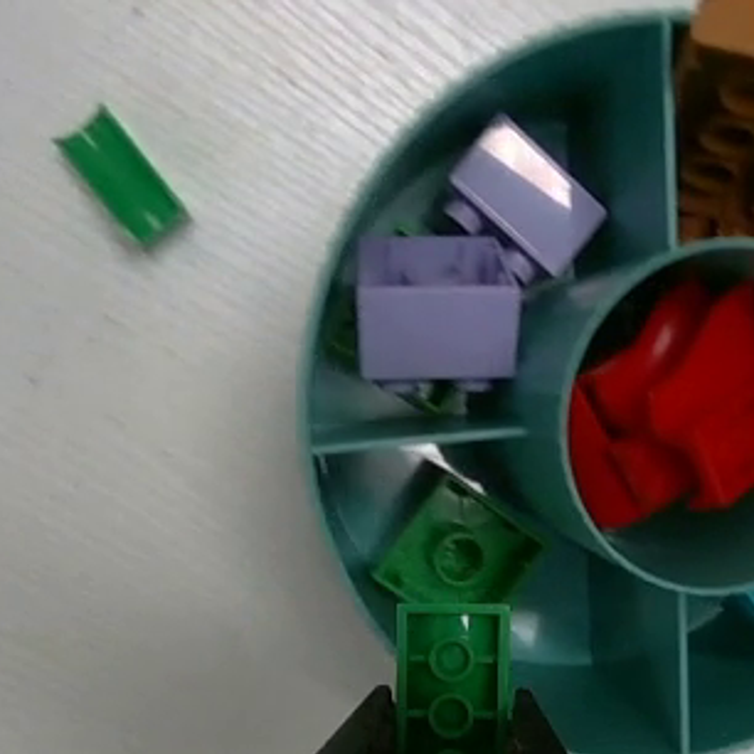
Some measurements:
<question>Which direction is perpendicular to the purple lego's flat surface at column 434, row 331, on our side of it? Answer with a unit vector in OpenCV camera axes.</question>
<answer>x=0.07, y=0.37, z=-0.93</answer>
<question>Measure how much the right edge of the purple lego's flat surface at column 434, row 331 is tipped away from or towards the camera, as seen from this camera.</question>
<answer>8° away</answer>
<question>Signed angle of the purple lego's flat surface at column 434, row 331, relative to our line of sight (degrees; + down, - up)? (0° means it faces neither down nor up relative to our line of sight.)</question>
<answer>19</answer>
